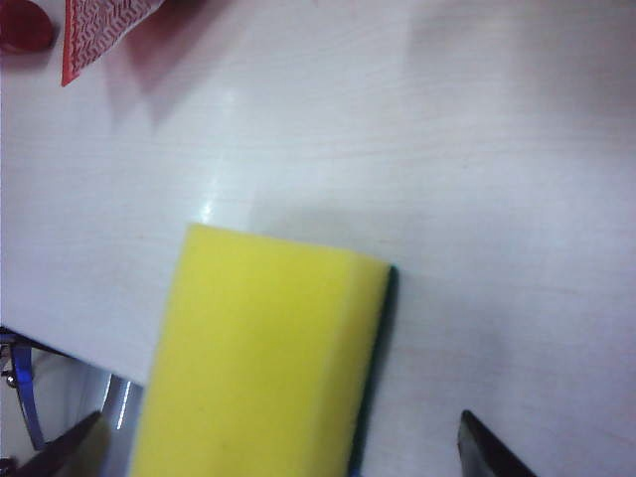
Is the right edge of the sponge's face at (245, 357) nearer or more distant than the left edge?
Nearer
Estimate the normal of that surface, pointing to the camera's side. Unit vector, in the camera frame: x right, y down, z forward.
[-0.53, -0.17, -0.83]
